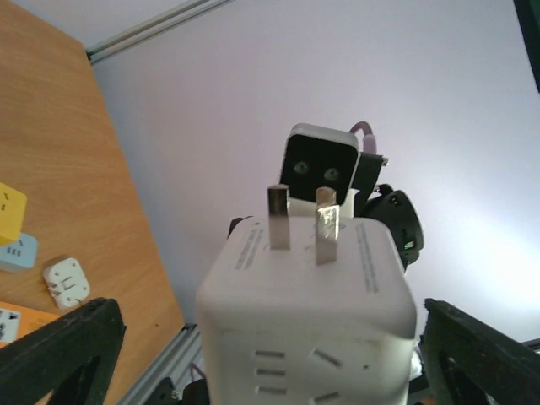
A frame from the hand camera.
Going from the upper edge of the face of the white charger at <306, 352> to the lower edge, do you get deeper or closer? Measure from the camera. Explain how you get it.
Normal (right, down, forward): (-0.16, 0.36, -0.92)
Result: Deeper.
